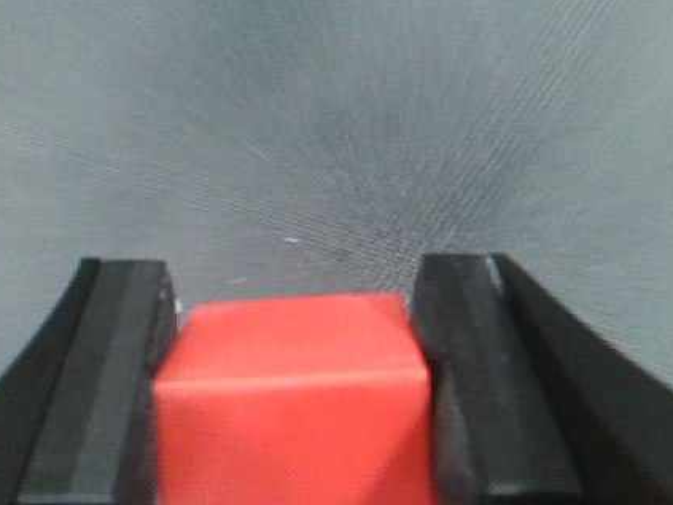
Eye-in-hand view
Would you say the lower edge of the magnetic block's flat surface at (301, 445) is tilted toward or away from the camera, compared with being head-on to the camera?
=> away
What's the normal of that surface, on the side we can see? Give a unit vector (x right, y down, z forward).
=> [0.05, 0.38, -0.92]
